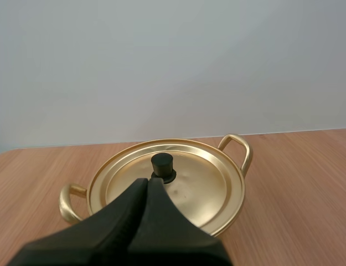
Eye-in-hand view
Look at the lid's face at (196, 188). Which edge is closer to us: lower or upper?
Lower

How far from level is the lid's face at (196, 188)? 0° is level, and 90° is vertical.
3 deg

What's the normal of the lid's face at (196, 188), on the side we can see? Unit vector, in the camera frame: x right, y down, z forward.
[0.00, -0.89, -0.46]

